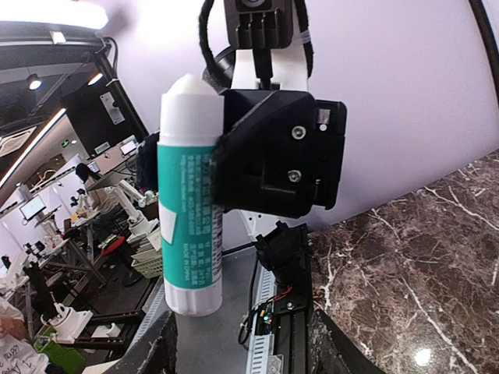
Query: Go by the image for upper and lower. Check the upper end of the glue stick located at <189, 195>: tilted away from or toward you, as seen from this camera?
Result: toward
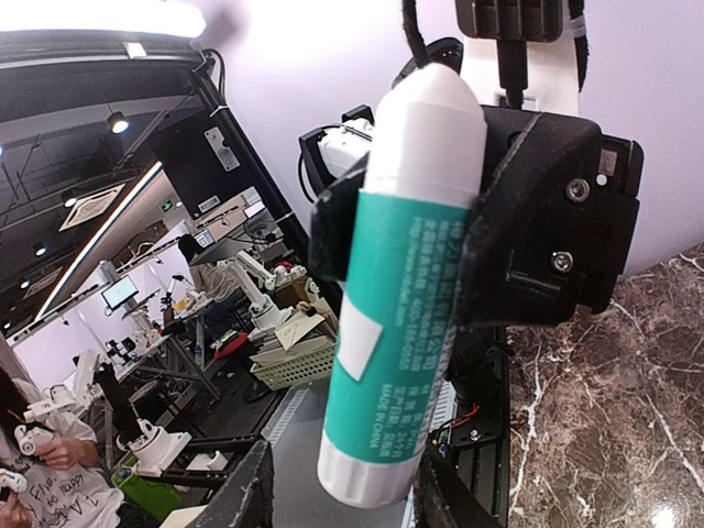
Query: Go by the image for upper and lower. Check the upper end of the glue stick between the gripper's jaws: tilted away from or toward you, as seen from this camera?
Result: toward
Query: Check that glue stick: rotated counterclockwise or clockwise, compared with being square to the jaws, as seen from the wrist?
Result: CW
